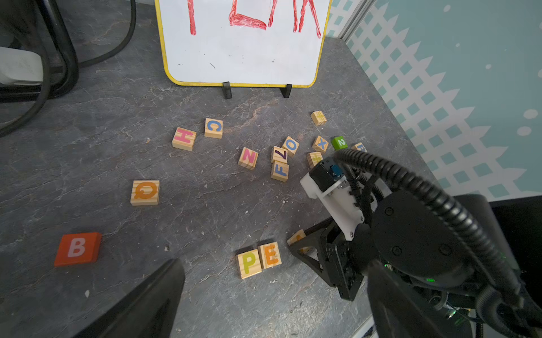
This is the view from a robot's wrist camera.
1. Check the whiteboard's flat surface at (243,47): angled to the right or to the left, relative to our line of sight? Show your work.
Normal (right, down, forward): (0.53, 0.48, -0.70)
Result: right
